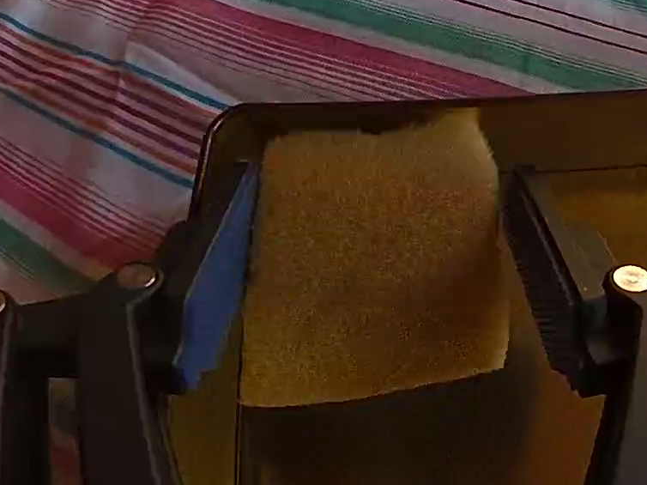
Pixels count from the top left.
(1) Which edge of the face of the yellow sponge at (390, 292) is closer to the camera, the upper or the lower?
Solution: the upper edge
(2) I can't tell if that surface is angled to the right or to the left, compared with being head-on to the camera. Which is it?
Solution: to the left
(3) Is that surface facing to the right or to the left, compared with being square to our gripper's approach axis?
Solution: to the left
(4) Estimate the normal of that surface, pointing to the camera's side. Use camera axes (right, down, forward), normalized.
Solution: [-0.26, 0.19, -0.95]
